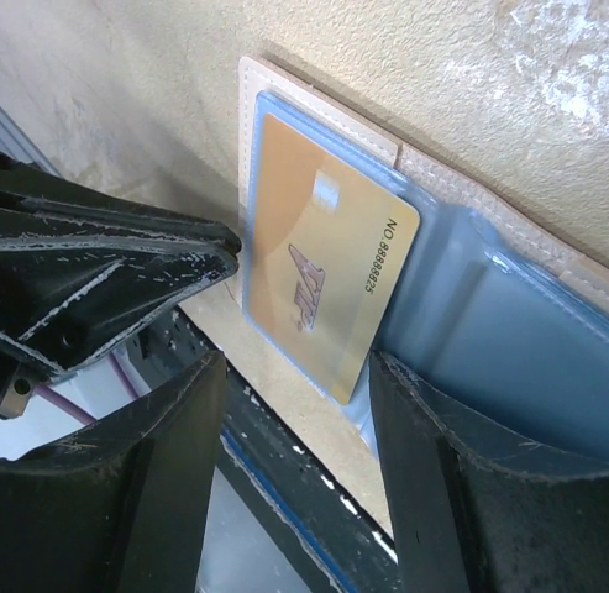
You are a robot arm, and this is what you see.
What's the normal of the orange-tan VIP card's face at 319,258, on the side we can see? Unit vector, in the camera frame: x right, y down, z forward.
x=-0.74, y=0.39, z=-0.54

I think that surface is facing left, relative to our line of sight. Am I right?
Yes

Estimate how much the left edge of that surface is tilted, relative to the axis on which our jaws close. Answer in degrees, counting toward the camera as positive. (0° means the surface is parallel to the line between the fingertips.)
-48

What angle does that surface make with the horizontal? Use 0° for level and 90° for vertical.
1°

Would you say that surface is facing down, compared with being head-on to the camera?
Yes

